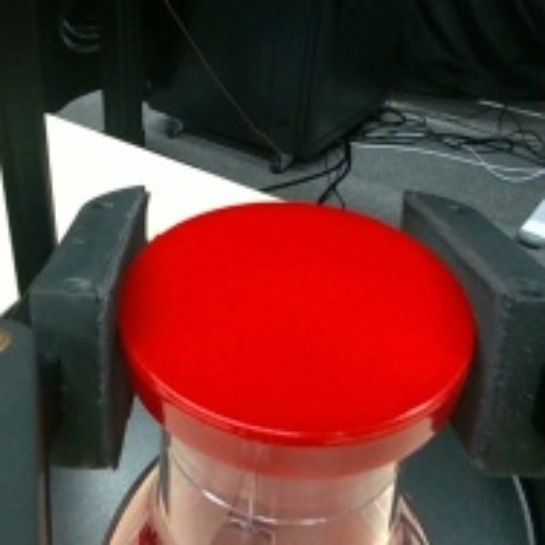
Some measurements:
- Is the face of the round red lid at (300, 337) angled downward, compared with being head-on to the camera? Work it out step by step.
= Normal (right, down, forward): x=0.06, y=-0.79, z=-0.61
Result: No
